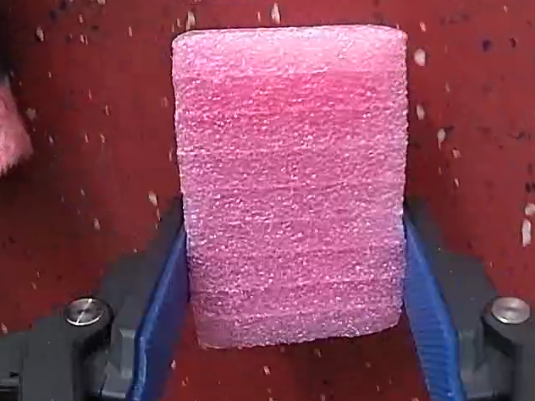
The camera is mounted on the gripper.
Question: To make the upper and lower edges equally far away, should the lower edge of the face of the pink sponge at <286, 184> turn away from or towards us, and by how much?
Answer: turn it 15 deg towards us

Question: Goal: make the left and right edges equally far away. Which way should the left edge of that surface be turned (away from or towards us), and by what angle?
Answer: turn it 2 deg away from us

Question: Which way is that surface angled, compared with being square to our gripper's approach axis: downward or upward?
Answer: up

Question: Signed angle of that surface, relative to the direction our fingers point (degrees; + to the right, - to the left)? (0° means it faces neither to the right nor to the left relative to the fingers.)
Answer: 3

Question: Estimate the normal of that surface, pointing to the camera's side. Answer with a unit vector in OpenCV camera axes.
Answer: x=0.01, y=0.28, z=-0.96

